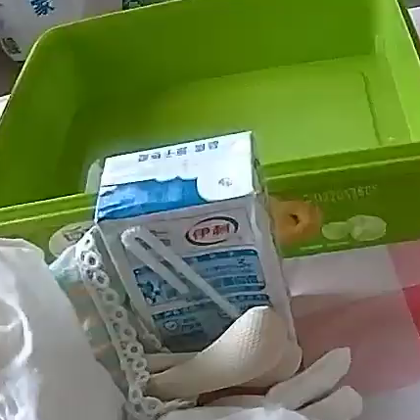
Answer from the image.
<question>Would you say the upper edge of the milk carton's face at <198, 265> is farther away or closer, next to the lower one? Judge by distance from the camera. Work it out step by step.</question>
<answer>Normal (right, down, forward): (0.04, 0.65, -0.76)
Result: closer</answer>
